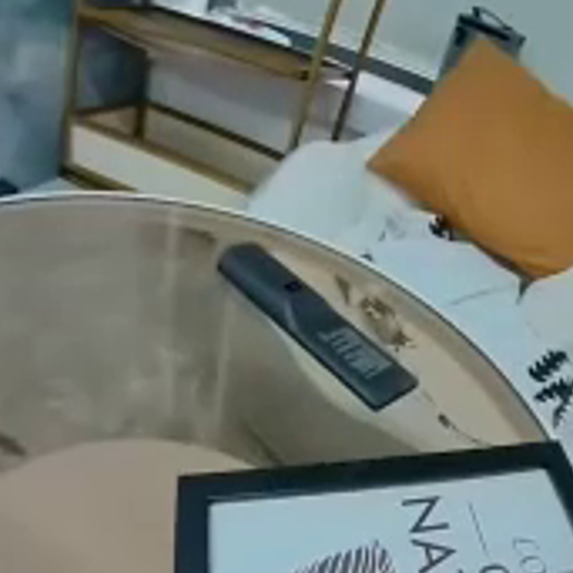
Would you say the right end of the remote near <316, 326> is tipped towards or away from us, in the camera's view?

towards

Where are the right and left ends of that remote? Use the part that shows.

<403, 402> and <226, 248>

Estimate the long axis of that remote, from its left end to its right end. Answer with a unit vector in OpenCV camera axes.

x=0.65, y=0.56, z=-0.52

